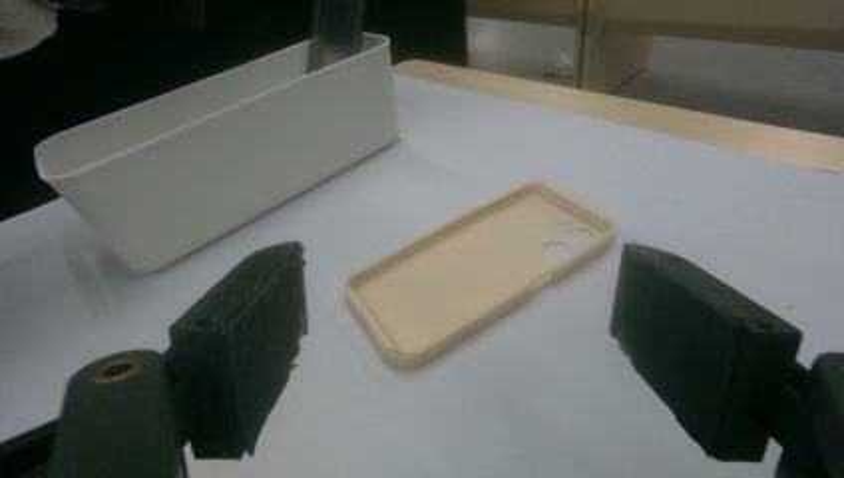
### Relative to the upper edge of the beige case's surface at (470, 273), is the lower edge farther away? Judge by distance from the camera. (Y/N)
N

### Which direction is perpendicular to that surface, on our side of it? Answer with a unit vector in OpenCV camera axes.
x=-0.15, y=-0.75, z=-0.65

